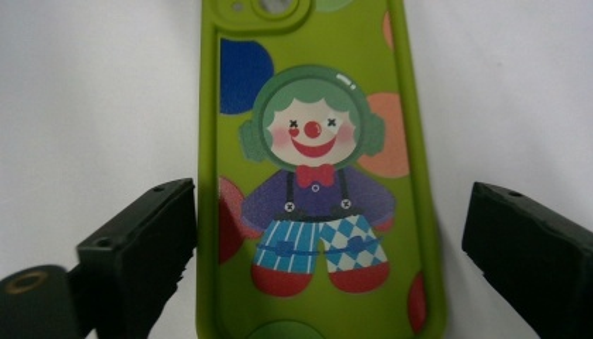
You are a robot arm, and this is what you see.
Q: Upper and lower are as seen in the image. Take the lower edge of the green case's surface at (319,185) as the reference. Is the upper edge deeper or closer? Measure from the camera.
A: deeper
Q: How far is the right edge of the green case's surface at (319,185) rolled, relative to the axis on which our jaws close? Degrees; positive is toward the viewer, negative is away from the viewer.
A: -1
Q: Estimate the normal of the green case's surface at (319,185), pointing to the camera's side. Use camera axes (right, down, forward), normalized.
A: (0.01, -0.22, -0.98)
